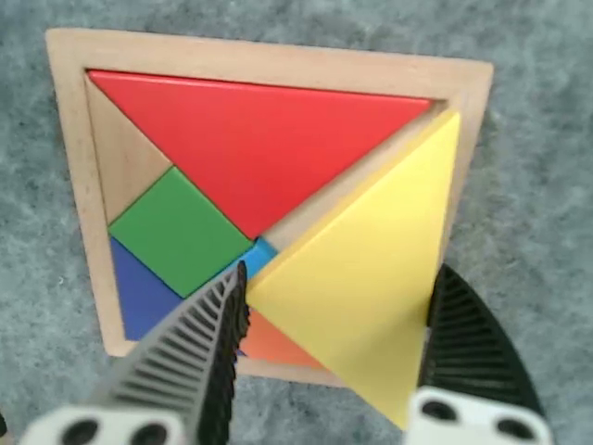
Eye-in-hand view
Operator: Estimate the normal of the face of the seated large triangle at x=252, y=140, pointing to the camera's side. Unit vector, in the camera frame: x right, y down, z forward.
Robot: (-0.09, 0.44, -0.89)
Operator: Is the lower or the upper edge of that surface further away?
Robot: The lower edge
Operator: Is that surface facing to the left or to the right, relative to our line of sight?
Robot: To the left
